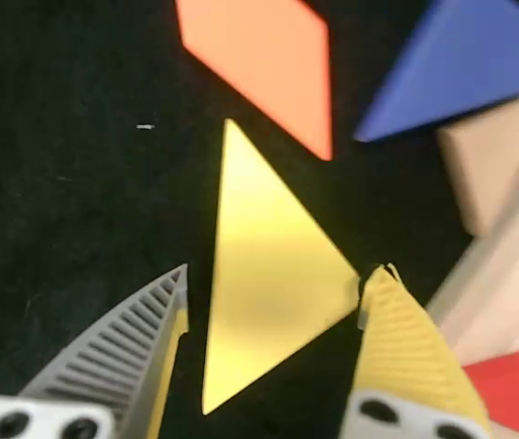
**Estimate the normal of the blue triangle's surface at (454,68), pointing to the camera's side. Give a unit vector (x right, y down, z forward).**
[0.14, 0.33, -0.93]

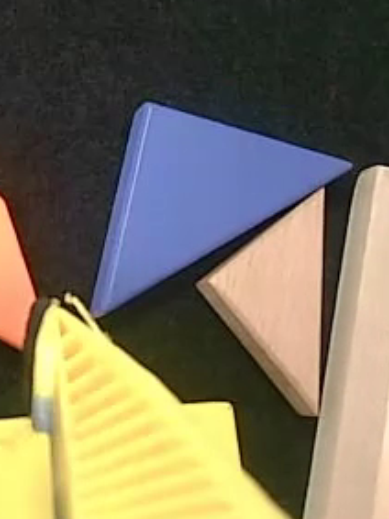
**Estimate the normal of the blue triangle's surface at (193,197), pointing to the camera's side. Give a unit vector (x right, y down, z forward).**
[0.40, -0.12, -0.91]

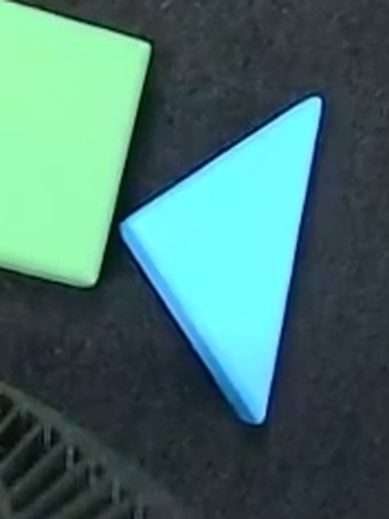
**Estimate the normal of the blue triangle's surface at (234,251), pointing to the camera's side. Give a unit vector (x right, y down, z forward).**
[0.28, -0.05, -0.96]

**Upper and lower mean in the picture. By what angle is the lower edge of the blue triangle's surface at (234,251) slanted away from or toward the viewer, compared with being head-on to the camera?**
3 deg toward

